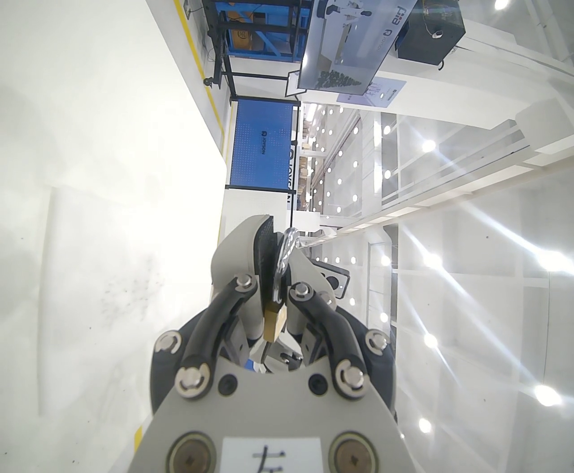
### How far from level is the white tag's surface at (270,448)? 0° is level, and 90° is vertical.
83 degrees

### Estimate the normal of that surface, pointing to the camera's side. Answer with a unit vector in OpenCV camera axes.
[0.02, -0.75, -0.66]

